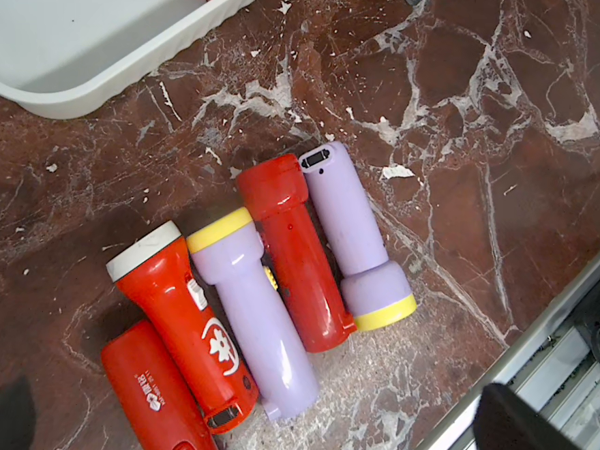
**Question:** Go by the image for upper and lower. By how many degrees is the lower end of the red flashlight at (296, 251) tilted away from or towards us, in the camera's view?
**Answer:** 7° away

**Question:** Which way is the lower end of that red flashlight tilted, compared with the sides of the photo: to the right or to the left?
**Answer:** right

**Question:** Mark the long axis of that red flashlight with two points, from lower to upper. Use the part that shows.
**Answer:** (332, 348) and (263, 163)

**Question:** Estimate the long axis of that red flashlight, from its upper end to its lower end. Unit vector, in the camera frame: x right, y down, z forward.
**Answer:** x=0.37, y=0.93, z=0.08

